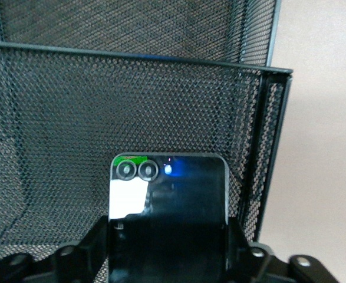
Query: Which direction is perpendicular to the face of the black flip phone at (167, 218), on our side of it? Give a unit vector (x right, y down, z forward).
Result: [0.04, -0.07, -1.00]
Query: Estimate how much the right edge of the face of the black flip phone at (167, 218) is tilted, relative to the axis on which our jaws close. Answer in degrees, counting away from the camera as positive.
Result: 5
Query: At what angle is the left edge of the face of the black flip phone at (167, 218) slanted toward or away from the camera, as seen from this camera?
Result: toward by 1°
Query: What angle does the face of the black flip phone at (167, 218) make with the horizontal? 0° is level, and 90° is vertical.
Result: 20°
